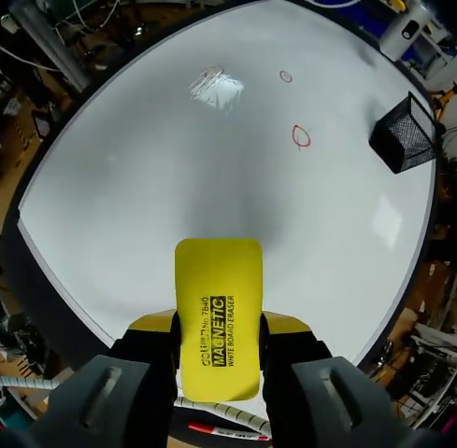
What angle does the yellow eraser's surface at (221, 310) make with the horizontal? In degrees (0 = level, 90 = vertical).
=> 10 deg
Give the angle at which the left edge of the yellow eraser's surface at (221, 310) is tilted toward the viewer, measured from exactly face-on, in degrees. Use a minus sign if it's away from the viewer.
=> 1
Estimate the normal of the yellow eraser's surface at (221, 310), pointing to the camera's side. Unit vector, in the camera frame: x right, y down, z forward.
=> (0.05, -0.26, -0.96)
